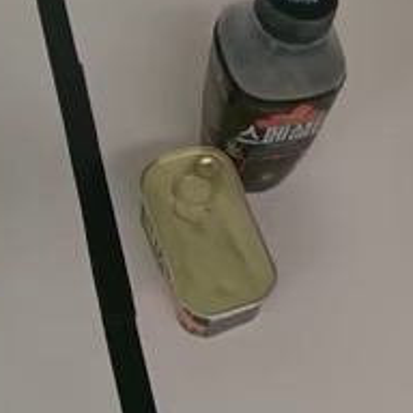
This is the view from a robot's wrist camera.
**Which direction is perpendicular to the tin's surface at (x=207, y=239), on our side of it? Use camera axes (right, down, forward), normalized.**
[0.05, -0.40, -0.92]

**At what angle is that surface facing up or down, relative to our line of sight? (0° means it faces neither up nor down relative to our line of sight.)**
21° up

